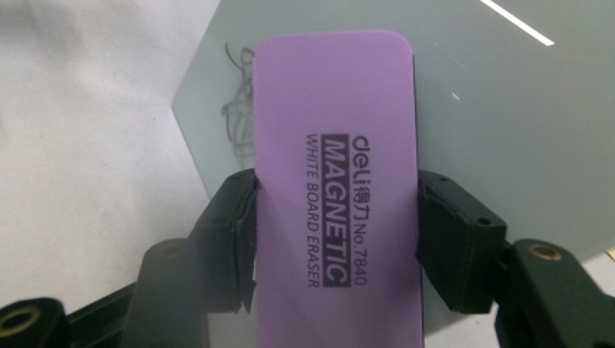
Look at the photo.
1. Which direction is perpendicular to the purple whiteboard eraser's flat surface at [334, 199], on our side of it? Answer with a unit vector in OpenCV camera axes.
x=-0.08, y=-0.05, z=-1.00
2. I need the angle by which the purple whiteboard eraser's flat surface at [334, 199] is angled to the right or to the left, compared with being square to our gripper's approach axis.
6 deg to the left
